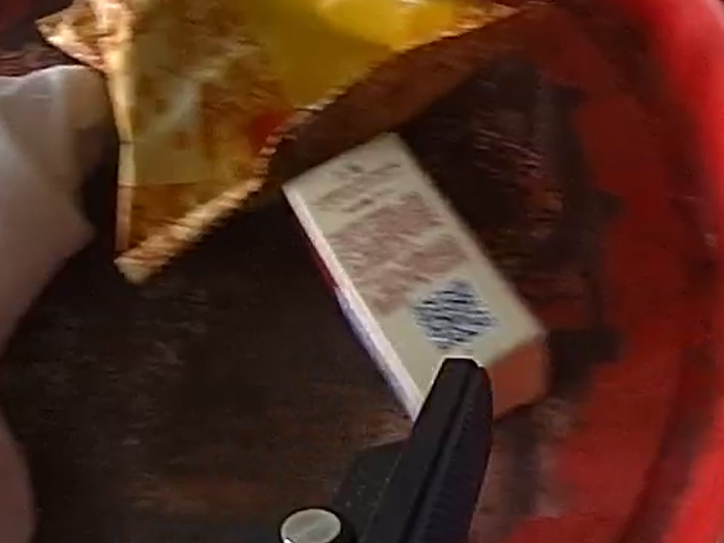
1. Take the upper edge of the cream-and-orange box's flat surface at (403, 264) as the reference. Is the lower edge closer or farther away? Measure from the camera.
closer
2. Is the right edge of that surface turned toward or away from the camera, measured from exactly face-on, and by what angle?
8° toward the camera
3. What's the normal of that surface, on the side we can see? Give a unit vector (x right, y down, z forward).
x=-0.16, y=-0.49, z=-0.86
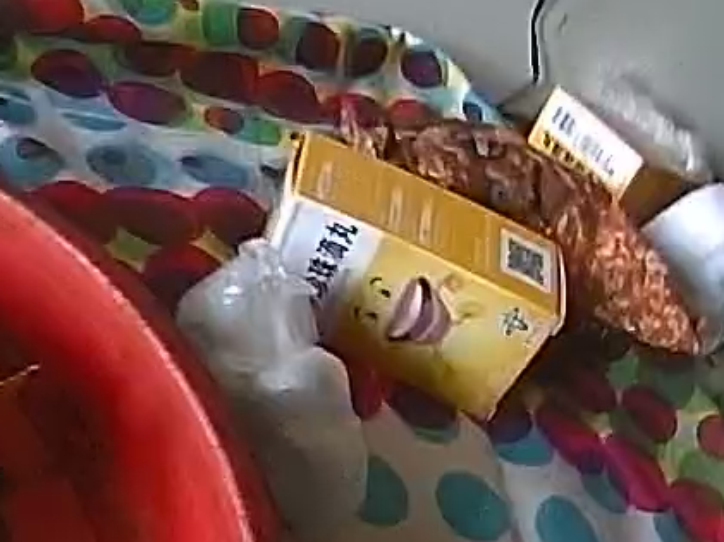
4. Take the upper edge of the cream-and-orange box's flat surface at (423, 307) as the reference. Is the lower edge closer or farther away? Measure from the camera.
farther away
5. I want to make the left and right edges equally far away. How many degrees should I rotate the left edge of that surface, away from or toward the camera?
turn it 8° toward the camera
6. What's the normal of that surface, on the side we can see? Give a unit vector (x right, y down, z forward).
x=-0.13, y=0.66, z=-0.74
